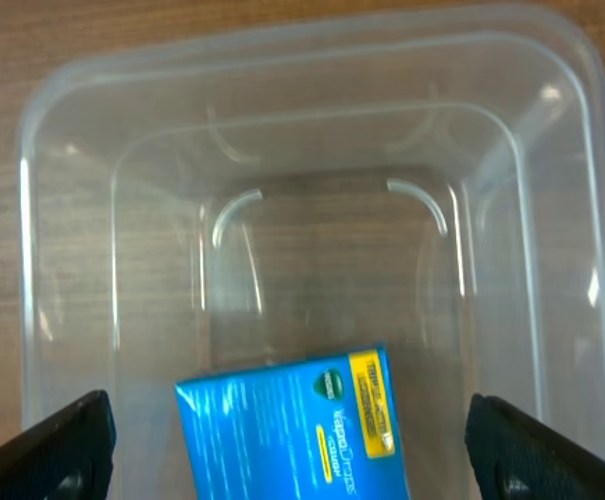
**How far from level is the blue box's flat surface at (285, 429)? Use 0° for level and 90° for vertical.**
2 degrees

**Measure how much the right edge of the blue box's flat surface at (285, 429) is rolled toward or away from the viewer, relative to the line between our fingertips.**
5 degrees toward the viewer

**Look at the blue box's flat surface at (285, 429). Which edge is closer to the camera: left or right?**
The right edge

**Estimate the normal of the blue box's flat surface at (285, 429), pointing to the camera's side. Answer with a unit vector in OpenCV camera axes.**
(-0.10, -0.04, -0.99)

